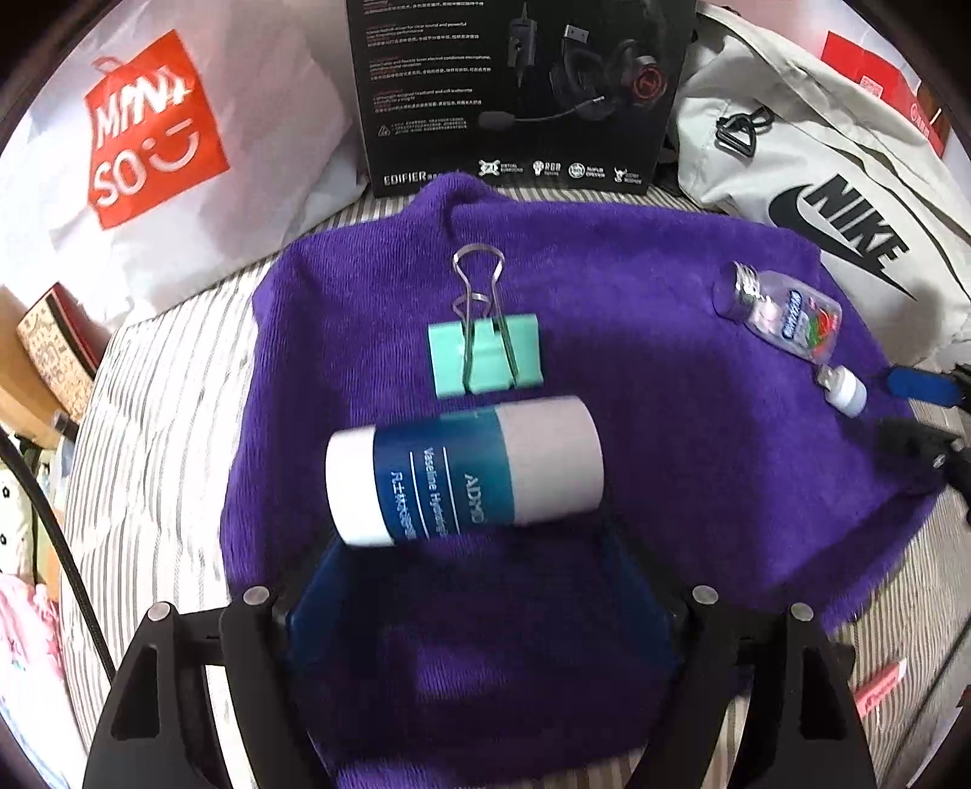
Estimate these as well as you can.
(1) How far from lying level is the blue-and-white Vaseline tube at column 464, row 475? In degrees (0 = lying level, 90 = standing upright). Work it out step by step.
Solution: Ends: left column 326, row 492; right column 602, row 452
Axis, right to left (right, down, forward): x=-0.98, y=0.13, z=-0.13
Up: x=0.02, y=-0.51, z=-0.86
Result: 1°
